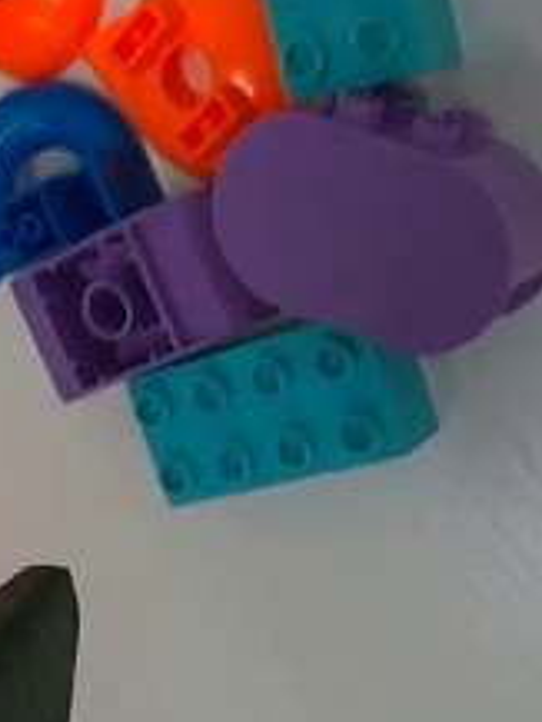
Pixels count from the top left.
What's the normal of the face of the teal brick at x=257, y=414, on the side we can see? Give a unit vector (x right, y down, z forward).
[-0.48, 0.24, -0.85]
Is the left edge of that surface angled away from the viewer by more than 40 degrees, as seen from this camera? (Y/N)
N
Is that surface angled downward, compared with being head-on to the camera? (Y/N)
Y
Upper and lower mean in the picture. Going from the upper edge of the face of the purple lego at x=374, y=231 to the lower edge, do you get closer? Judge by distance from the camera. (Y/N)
N
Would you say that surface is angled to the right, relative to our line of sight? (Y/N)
N
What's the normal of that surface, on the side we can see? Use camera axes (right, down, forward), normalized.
[-0.48, 0.25, -0.84]
